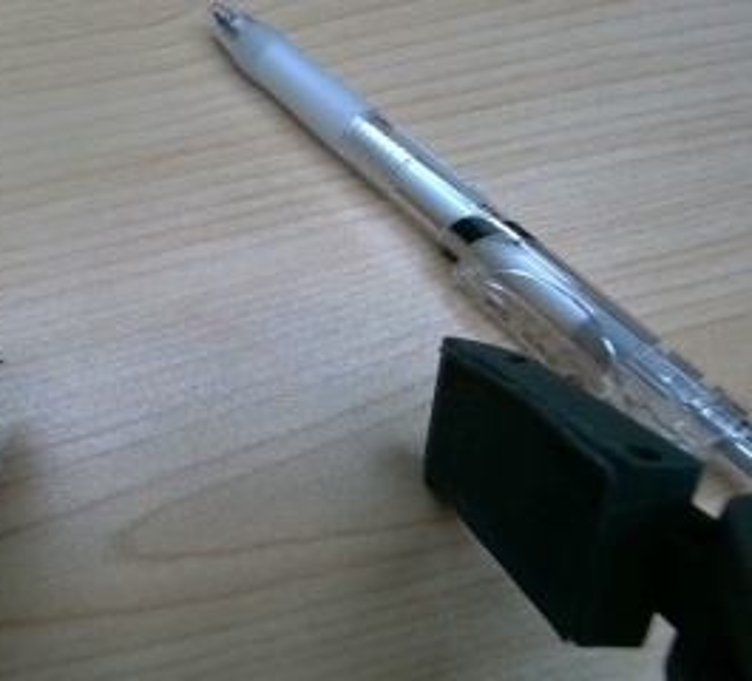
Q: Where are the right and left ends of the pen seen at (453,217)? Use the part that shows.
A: (751,477) and (212,7)
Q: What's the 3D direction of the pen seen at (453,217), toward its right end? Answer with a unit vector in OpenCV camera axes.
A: x=0.65, y=0.73, z=-0.19
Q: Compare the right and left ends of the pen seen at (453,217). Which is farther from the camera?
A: Left.
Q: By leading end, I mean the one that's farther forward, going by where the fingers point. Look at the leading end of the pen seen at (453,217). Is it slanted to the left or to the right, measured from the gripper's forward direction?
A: Left.
